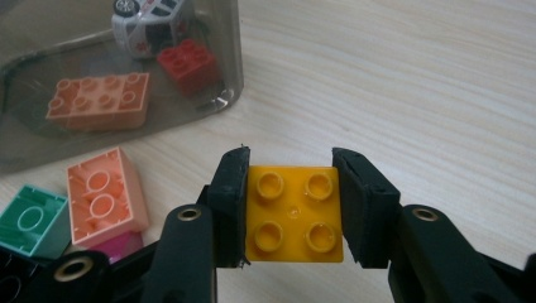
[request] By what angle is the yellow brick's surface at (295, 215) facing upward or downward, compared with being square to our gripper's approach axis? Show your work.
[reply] Normal (right, down, forward): [0.00, -0.32, -0.95]
Fingers: [-0.01, -0.31, 0.95]
Result: 36° upward
